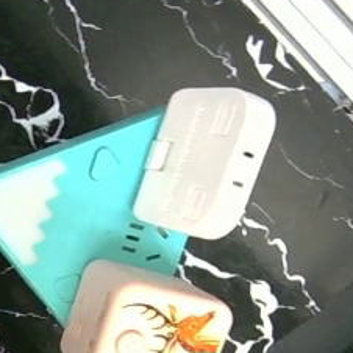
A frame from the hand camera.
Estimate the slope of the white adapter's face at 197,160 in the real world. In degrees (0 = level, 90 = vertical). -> 62 degrees
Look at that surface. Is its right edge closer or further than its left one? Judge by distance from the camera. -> closer
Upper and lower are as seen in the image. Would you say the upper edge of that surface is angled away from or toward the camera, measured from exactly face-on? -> away from the camera
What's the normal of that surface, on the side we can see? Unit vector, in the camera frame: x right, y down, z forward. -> [-0.72, -0.26, -0.64]
